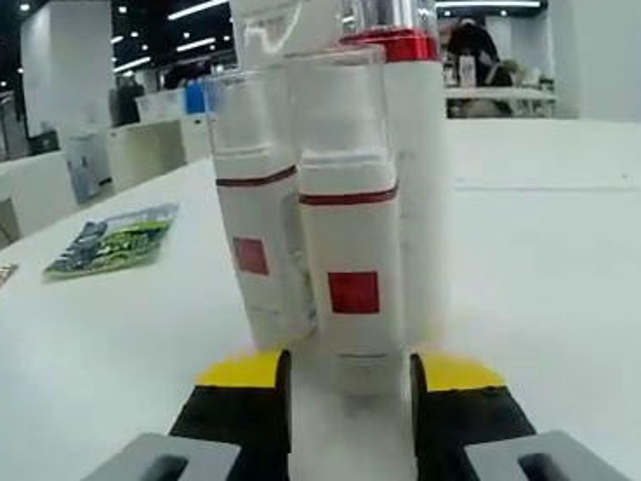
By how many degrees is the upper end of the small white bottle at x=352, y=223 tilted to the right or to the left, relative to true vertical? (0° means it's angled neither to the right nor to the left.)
1 degree left

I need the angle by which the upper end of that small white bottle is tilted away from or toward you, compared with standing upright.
7 degrees away

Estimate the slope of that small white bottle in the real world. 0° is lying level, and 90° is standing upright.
83 degrees

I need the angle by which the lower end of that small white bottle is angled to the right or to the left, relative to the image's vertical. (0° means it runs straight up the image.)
6 degrees right

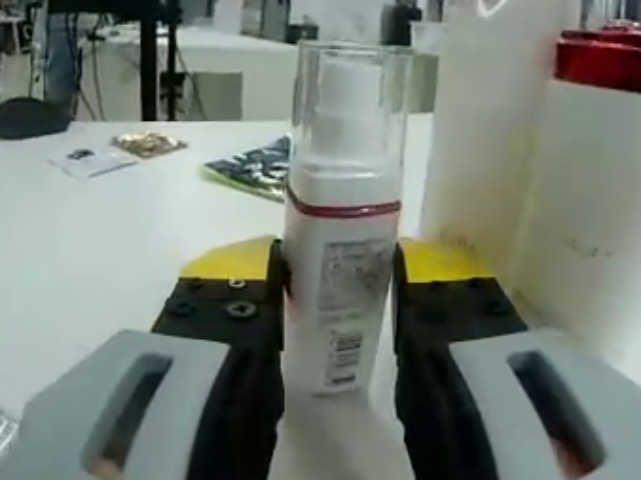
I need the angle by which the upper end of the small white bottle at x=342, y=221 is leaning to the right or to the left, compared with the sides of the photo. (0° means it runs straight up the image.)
4 degrees right

